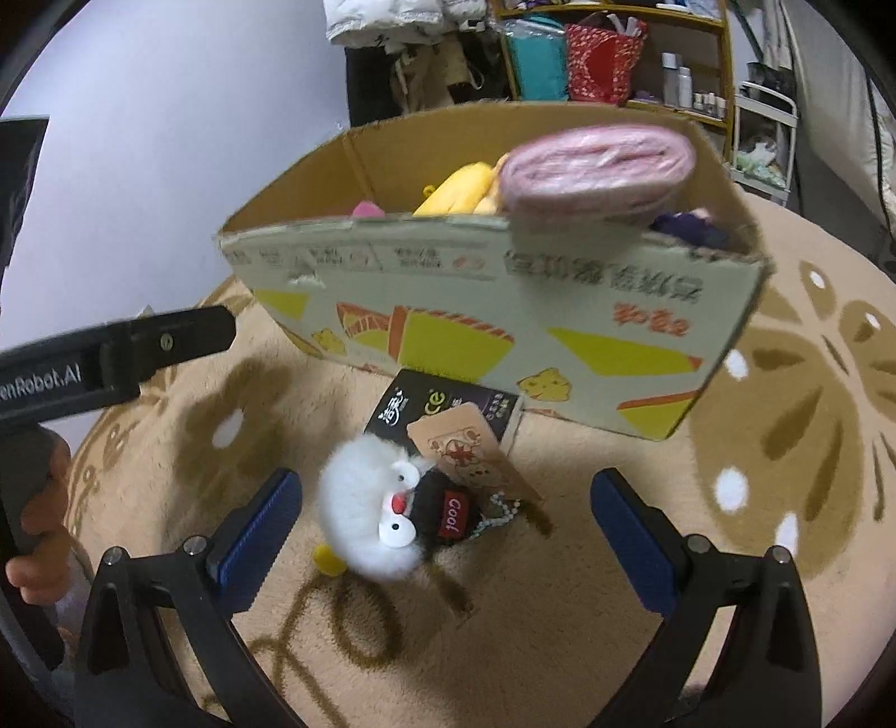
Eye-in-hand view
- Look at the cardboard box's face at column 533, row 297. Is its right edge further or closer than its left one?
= Closer.
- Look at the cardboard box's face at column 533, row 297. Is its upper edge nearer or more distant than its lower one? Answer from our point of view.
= Nearer.
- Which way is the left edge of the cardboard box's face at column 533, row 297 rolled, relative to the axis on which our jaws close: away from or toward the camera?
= Away from the camera.
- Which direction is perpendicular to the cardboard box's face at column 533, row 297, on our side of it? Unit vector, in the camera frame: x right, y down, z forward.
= x=-0.37, y=0.81, z=-0.45
